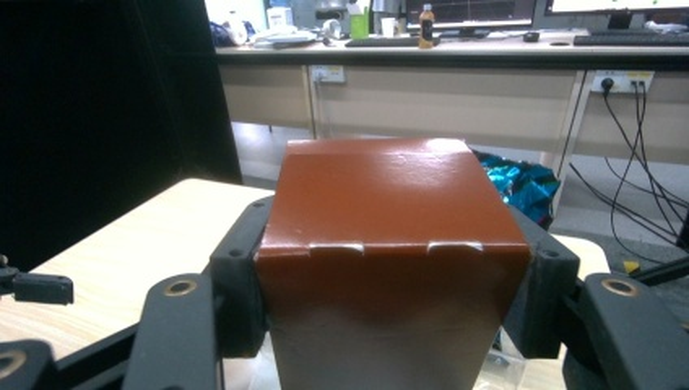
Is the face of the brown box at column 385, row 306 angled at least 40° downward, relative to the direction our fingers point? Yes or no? No
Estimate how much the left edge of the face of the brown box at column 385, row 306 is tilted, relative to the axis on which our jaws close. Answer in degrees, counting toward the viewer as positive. 2
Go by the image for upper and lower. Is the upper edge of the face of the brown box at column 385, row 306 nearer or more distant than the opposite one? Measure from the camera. Nearer
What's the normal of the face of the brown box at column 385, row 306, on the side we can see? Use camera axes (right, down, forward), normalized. [0.03, 0.54, -0.84]
